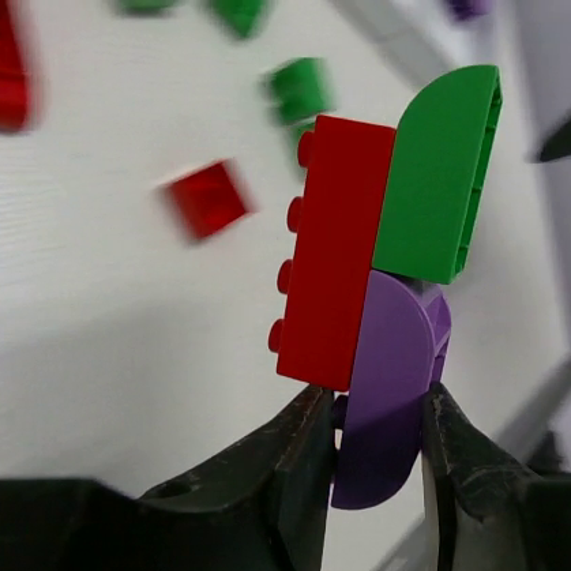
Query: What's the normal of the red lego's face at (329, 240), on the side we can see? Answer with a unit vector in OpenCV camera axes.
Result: x=-0.34, y=0.11, z=-0.93
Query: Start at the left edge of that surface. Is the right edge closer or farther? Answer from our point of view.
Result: closer
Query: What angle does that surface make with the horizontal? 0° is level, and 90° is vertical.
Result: 65°
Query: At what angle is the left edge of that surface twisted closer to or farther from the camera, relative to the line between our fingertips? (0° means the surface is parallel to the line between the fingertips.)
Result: farther from the camera by 8°
